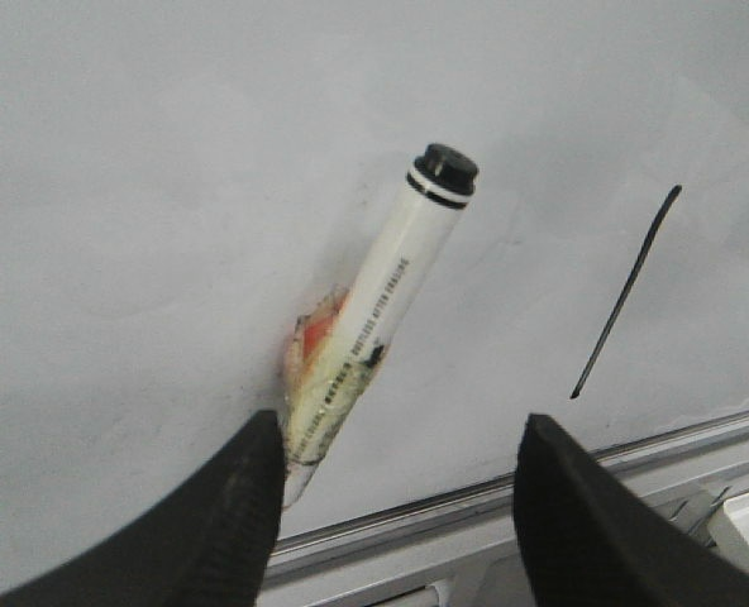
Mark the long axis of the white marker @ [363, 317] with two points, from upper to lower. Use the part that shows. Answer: [454, 150] and [267, 495]
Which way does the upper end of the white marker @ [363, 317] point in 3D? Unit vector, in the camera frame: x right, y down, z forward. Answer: x=0.42, y=-0.78, z=-0.47
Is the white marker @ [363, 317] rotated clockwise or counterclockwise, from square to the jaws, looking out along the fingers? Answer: Clockwise
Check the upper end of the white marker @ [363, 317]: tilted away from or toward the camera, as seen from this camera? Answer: Toward
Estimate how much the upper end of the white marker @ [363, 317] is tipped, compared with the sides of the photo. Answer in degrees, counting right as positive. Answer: 28
